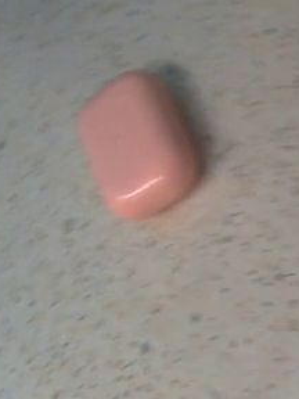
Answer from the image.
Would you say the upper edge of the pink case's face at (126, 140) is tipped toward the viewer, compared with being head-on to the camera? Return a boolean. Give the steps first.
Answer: Normal (right, down, forward): (-0.60, -0.28, -0.75)
Result: false
